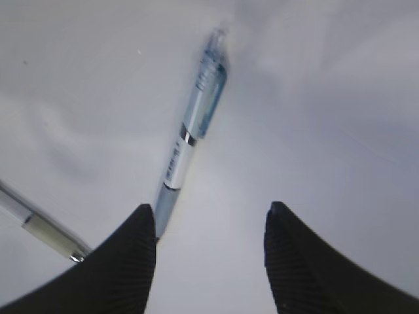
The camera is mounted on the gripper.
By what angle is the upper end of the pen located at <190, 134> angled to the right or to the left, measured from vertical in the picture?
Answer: 20° right
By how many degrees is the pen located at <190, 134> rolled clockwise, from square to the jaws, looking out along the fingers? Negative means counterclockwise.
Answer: 19
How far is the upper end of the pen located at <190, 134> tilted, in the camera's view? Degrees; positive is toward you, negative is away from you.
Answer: 24
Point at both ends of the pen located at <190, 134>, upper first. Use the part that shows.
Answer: <227, 31> and <153, 237>
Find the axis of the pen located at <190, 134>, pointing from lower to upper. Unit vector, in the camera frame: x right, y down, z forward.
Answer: (0.33, -0.85, -0.41)
